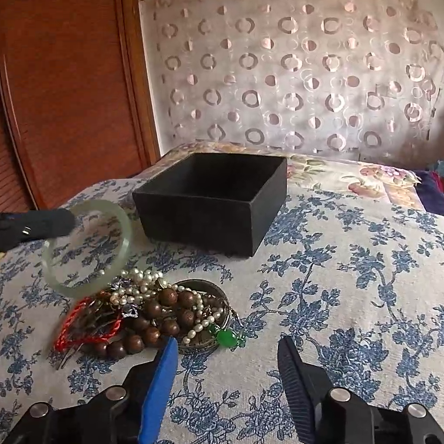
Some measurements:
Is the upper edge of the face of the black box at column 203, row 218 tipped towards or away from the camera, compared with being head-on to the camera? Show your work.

Normal (right, down, forward): [-0.42, 0.50, -0.76]
Result: towards

